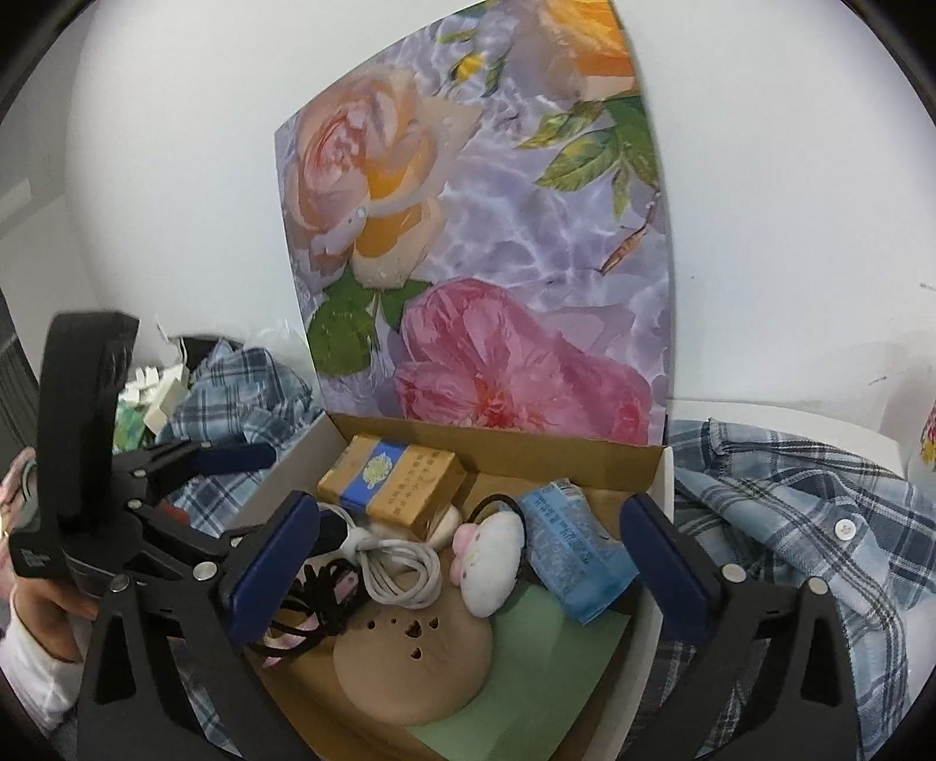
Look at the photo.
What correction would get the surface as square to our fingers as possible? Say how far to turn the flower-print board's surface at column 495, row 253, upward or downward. Turn it 12° up
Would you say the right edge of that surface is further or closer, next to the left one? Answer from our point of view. Closer
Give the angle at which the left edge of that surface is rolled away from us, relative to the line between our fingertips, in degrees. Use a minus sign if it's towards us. 32
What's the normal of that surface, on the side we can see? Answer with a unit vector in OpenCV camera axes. [-0.53, 0.36, -0.77]
